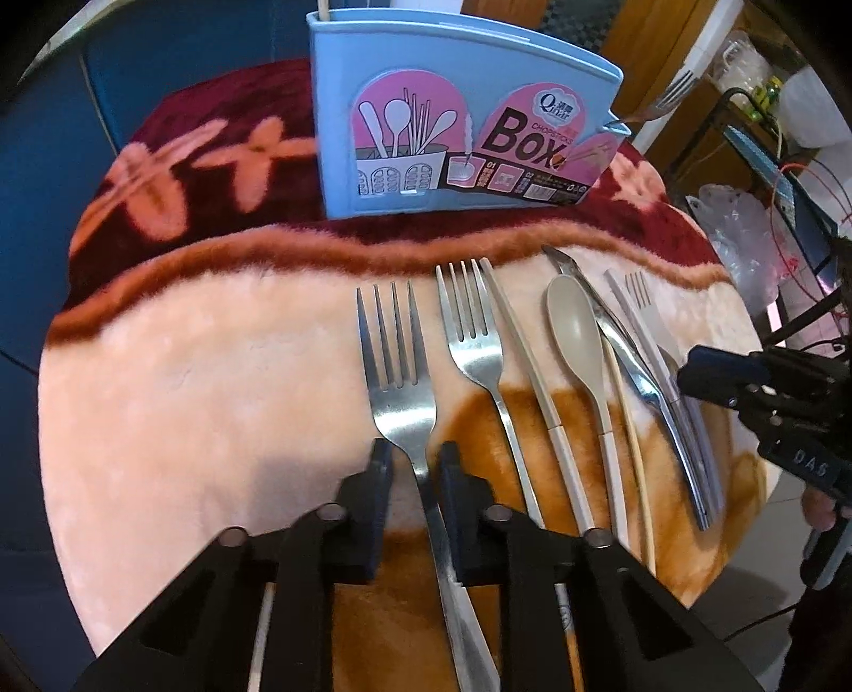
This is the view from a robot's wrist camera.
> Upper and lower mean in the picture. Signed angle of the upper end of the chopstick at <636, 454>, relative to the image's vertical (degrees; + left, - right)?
11
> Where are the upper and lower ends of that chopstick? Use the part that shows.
<602, 334> and <650, 576>
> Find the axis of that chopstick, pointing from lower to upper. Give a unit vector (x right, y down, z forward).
[-0.17, -0.91, 0.38]
